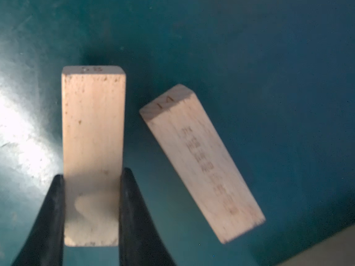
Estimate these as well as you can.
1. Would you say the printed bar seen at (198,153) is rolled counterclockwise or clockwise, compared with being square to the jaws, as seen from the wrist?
Counterclockwise.
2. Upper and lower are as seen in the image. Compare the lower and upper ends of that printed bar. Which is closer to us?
The upper end.
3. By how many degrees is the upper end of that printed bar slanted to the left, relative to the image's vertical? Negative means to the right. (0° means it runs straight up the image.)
29
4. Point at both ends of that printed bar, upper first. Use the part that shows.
(164,91) and (245,238)
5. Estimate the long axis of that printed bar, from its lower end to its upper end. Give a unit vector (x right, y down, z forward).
[-0.38, -0.73, -0.57]
